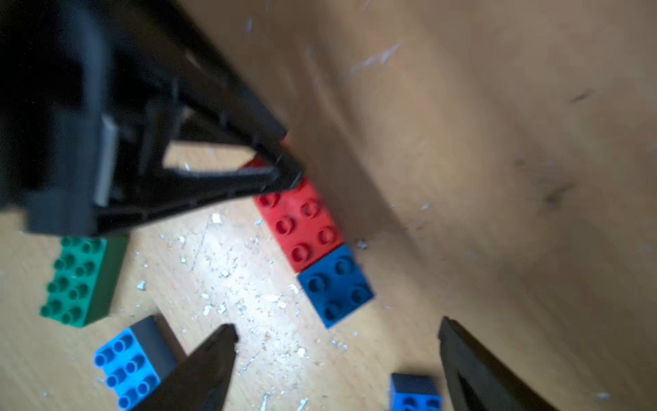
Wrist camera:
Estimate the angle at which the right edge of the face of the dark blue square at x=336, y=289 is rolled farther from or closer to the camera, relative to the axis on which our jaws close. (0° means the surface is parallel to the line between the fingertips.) farther by 3°
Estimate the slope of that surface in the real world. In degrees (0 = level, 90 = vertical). 5°
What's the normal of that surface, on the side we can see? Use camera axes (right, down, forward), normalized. (0.04, 0.01, -1.00)
